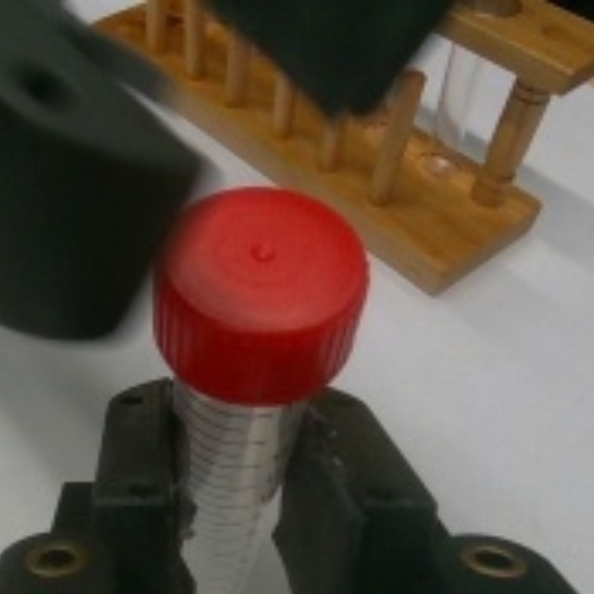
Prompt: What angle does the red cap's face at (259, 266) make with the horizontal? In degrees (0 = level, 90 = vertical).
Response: 11 degrees

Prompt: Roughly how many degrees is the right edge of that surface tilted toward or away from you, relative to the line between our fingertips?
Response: toward by 6 degrees

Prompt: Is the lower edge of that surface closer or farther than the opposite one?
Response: closer

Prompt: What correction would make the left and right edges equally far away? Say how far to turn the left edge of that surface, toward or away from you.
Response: turn it away from me by 2 degrees

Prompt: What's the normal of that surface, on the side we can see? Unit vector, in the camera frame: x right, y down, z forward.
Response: [0.07, -0.57, -0.82]

